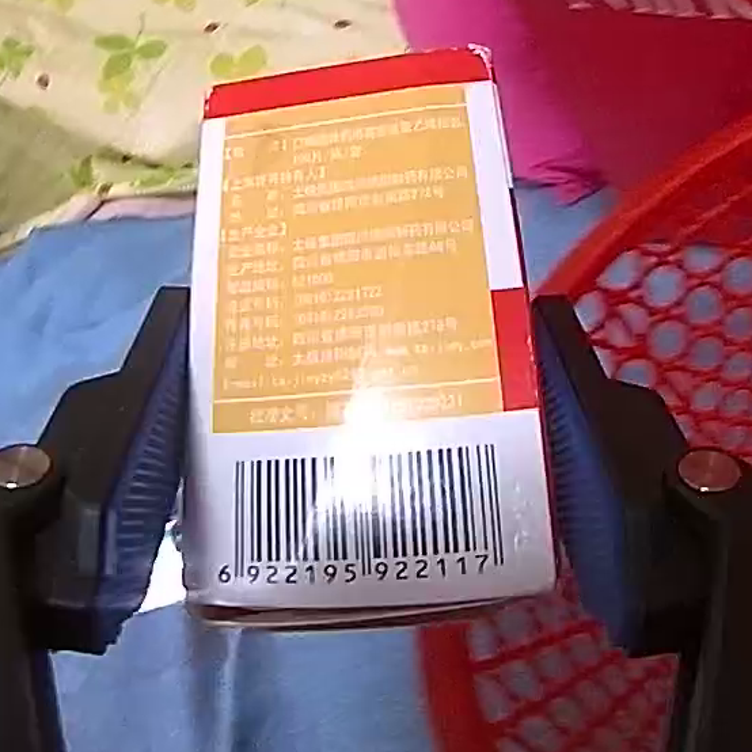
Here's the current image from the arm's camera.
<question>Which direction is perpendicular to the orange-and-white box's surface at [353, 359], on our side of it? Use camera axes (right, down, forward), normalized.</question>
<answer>x=-0.15, y=-0.26, z=-0.95</answer>
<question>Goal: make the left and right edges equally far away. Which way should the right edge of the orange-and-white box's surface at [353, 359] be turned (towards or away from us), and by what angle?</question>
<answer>turn it 11° away from us</answer>
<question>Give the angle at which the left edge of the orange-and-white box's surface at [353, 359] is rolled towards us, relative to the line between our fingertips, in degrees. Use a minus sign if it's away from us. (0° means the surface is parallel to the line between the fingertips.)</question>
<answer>-11</answer>
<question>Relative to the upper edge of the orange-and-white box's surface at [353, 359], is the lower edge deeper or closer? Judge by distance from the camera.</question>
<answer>closer</answer>
